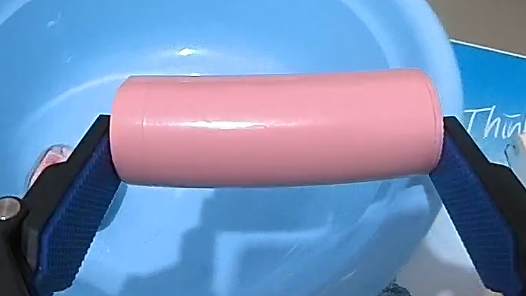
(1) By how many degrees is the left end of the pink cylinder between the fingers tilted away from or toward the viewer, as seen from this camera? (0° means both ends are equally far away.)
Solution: 0 degrees
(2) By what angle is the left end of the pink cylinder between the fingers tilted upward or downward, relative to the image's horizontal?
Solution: downward by 2 degrees
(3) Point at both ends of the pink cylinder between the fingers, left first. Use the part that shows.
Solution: (x=110, y=133) and (x=442, y=119)
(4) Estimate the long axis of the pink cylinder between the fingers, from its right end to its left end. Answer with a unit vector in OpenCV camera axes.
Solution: x=-1.00, y=0.04, z=0.03
